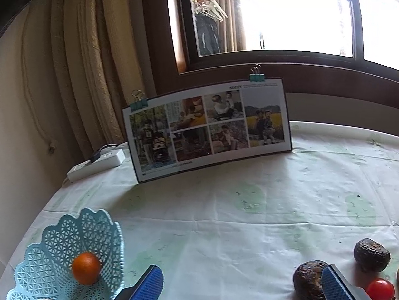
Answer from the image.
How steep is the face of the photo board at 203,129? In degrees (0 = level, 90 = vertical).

72 degrees

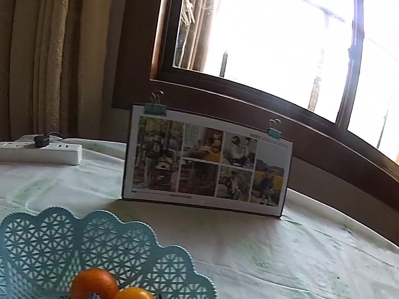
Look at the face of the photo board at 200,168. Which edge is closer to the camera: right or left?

Left

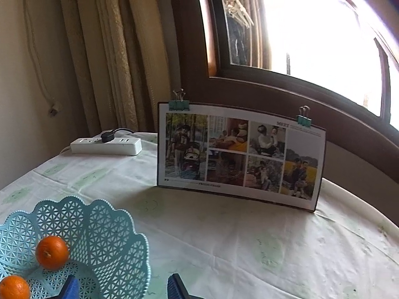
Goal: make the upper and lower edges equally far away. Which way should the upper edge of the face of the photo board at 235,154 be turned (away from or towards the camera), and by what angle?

Turn it 5 degrees away from the camera

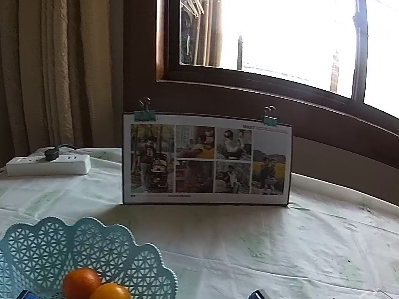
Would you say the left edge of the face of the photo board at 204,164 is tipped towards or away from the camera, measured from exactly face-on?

Towards

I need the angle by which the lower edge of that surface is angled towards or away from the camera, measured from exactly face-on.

3 degrees away

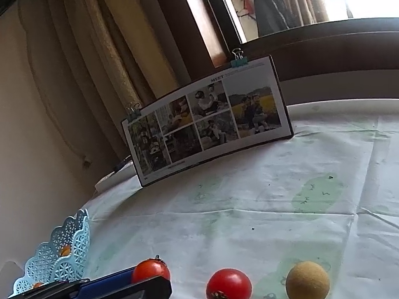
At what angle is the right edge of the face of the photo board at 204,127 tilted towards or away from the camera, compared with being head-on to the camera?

23 degrees towards

